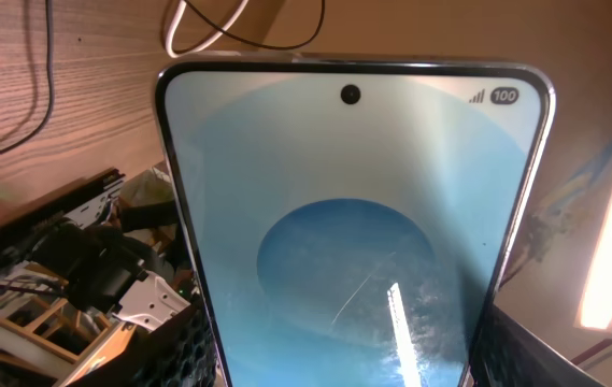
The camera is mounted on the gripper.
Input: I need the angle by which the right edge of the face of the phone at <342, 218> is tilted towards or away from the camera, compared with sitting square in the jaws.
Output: 1 degree towards
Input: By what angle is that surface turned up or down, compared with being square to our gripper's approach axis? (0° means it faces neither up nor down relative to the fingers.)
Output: 2 degrees up
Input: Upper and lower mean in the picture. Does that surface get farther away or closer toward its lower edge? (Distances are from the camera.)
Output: farther away
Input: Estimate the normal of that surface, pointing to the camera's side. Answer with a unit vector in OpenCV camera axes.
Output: (-0.12, 0.41, -0.90)
